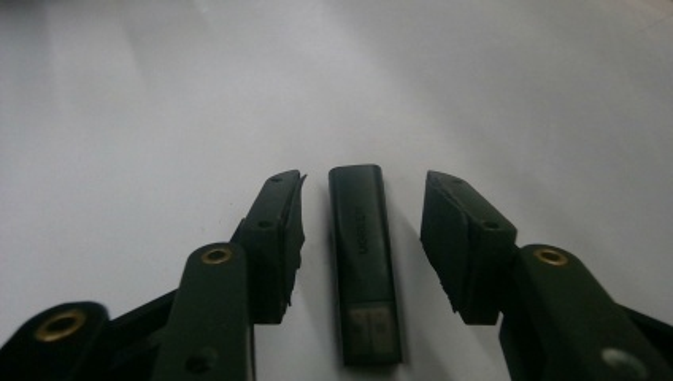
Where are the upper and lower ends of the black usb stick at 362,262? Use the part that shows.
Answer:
353,165 and 373,371
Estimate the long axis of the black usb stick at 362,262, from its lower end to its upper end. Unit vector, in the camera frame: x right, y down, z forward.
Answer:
(-0.06, -0.88, 0.47)
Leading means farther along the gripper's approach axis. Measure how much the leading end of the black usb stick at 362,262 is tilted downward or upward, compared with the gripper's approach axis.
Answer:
Up by 44 deg
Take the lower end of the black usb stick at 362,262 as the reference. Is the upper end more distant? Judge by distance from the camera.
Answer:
Yes
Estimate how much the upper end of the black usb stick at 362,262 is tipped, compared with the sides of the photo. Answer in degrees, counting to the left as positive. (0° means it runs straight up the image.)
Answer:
5
